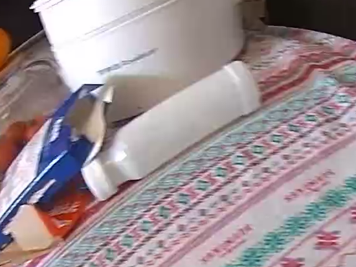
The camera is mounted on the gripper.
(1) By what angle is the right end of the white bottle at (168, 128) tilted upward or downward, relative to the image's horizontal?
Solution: Up by 33 degrees.
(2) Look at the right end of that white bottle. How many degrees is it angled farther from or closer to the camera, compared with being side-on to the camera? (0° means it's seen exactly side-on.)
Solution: Farther by 3 degrees.
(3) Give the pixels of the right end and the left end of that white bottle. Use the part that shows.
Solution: (255, 79) and (88, 186)
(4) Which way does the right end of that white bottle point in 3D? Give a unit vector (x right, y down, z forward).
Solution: (0.87, -0.49, 0.07)
